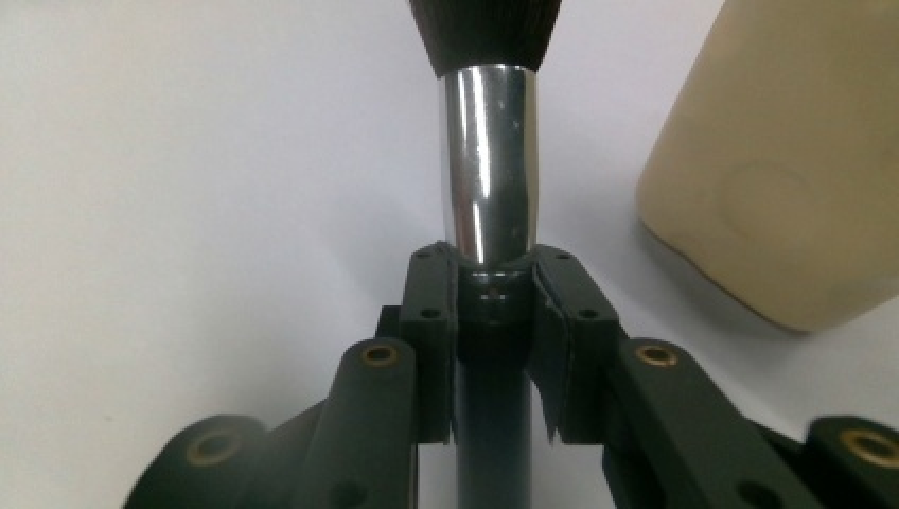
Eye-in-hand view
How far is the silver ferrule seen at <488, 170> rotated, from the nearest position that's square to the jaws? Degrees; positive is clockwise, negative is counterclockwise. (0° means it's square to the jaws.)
-3
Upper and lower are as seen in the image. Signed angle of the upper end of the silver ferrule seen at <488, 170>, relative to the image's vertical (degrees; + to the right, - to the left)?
-2
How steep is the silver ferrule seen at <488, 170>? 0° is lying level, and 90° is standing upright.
43 degrees
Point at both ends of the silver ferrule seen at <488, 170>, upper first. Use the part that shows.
<484, 66> and <491, 268>
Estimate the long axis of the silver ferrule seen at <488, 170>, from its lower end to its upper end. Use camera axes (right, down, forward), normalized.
x=-0.05, y=-0.98, z=-0.17
